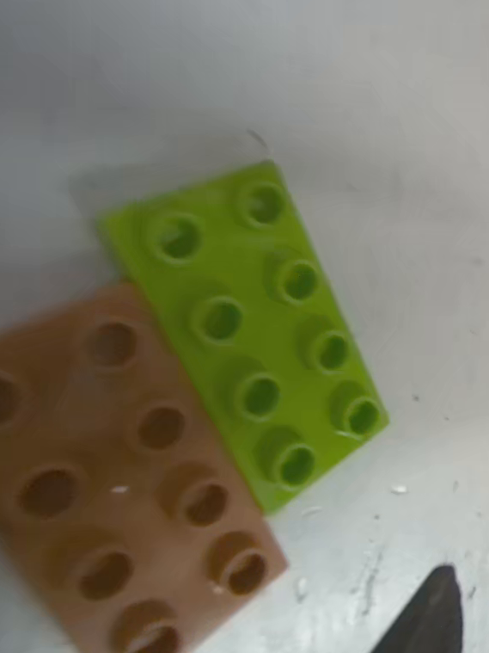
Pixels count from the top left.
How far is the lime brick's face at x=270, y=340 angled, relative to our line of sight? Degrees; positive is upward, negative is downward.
-5
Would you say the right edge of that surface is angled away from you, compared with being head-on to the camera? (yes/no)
yes
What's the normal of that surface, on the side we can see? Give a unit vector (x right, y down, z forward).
x=0.33, y=0.06, z=-0.94
